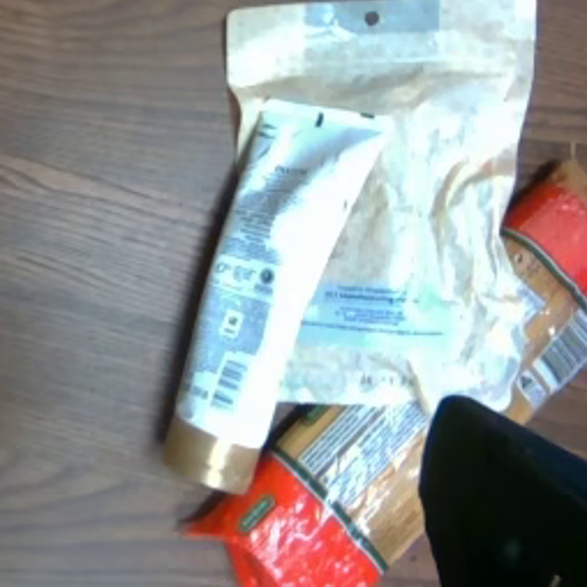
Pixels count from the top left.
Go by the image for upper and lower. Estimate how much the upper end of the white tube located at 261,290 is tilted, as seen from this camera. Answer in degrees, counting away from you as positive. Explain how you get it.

Ends: upper 326,104; lower 195,480
Axis, lower to upper (right, down, forward): (0.33, -0.94, 0.12)
Result: 7

